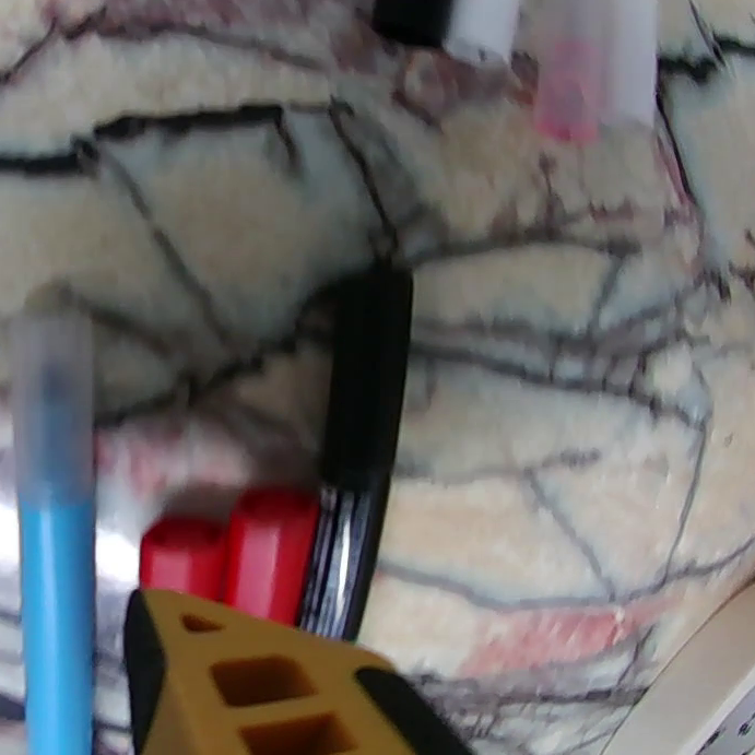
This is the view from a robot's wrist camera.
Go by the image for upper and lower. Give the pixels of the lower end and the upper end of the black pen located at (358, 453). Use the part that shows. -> (323, 638) and (375, 262)
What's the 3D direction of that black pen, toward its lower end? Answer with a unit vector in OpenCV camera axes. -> (-0.07, 0.98, 0.20)
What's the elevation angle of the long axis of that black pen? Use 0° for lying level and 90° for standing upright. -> 4°
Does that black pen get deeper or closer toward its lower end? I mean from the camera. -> deeper
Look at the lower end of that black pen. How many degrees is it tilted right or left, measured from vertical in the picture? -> left by 8°
